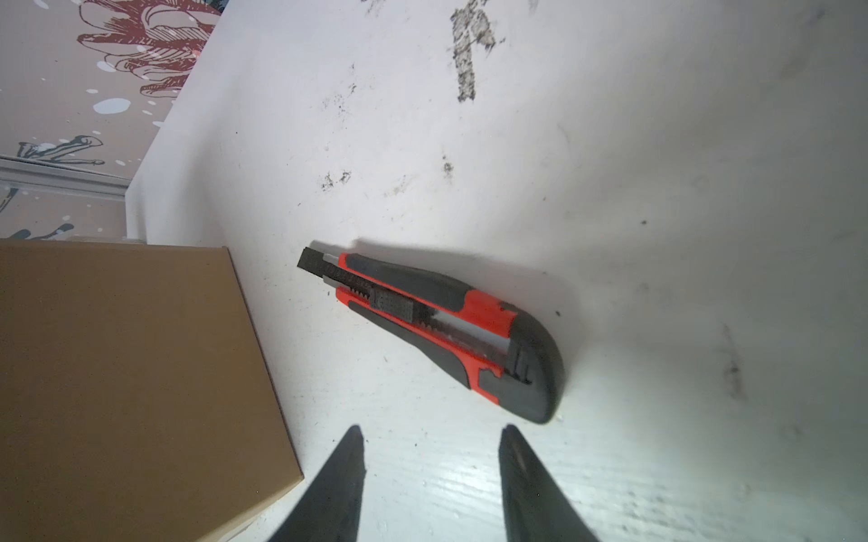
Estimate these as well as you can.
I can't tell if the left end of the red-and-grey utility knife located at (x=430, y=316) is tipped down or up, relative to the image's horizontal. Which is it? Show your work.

Ends: left (x=302, y=252); right (x=565, y=384)
Result: Up.

